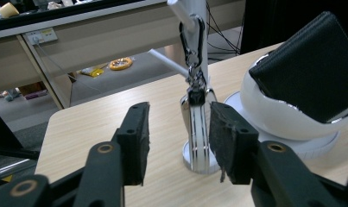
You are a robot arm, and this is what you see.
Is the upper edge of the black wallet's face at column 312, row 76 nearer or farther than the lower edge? nearer
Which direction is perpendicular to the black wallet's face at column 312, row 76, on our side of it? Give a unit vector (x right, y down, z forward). x=-0.03, y=0.31, z=-0.95
